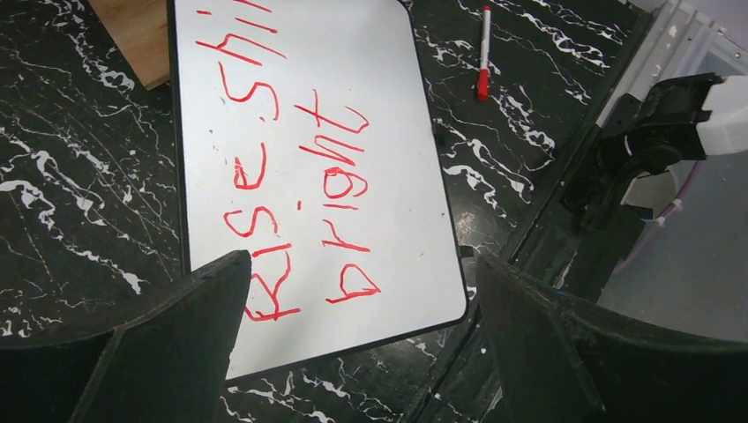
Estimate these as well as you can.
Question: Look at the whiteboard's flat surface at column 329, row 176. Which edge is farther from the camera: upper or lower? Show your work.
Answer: Normal (right, down, forward): (0.62, -0.25, -0.75)
Result: the upper edge

